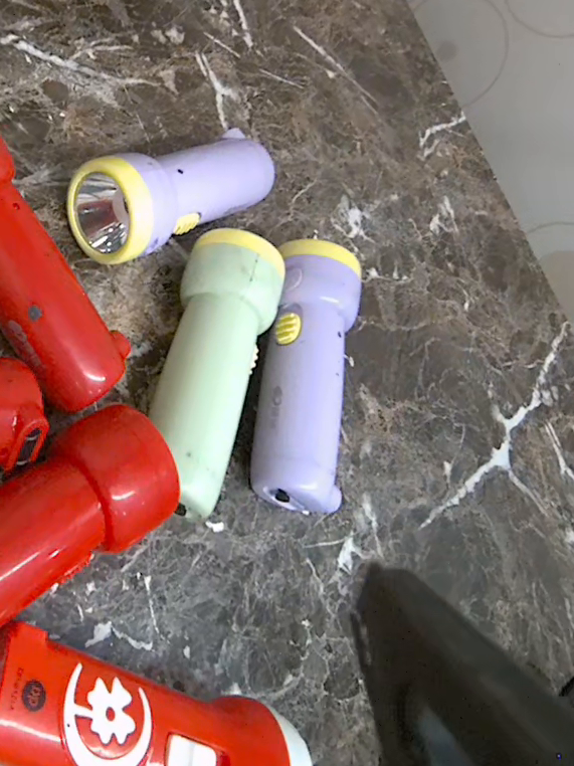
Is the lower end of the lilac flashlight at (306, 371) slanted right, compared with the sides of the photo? No.
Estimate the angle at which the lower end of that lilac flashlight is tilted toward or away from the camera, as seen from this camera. 24° toward the camera.
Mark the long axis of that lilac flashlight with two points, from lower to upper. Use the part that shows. (285, 507) and (327, 241)
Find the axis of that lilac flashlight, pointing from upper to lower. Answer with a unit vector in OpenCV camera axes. [-0.19, 0.91, -0.37]
